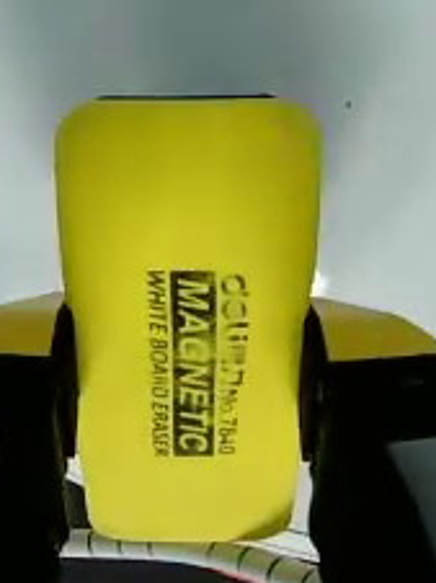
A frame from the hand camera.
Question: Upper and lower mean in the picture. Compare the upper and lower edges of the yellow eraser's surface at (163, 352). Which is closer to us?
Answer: The upper edge.

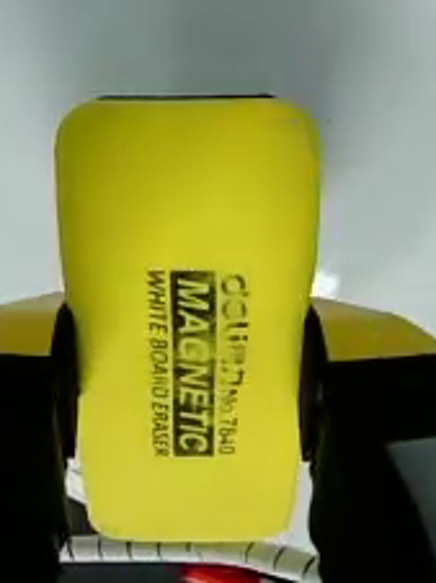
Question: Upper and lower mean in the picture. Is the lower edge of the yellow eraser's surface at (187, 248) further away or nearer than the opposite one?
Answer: Further away.

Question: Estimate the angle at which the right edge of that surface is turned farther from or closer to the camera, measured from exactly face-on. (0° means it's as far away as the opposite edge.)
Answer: Farther from the camera by 2°.

